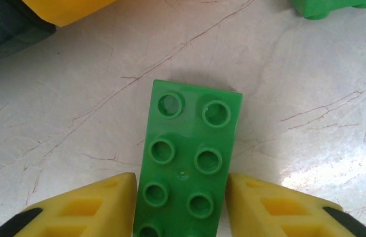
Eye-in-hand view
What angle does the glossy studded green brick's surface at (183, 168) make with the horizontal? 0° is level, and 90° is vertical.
3 degrees
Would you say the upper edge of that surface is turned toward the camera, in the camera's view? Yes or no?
Yes
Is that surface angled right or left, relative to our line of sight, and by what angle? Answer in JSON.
{"direction": "left", "degrees": 6}
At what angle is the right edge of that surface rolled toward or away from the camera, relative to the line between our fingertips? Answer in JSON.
{"direction": "toward", "degrees": 7}
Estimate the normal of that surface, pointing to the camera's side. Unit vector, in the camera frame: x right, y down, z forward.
[-0.10, 0.13, -0.99]
